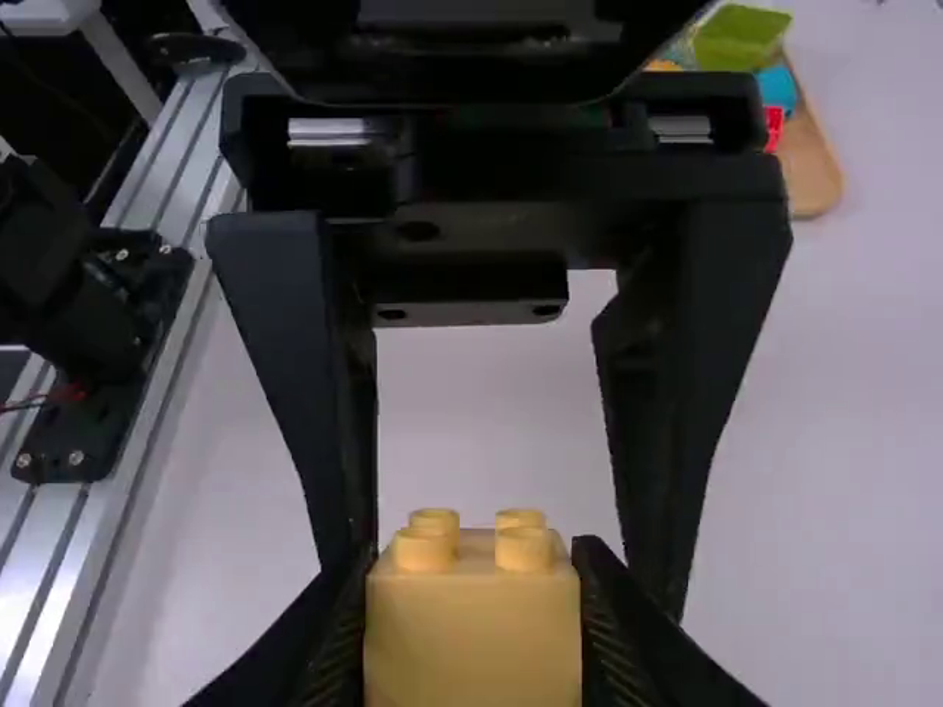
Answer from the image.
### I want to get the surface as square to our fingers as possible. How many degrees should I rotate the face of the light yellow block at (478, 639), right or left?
turn it right by 2°

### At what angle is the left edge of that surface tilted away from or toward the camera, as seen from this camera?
away from the camera by 2°

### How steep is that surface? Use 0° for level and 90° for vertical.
29°

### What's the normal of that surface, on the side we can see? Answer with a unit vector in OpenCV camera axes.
[-0.04, -0.09, -1.00]

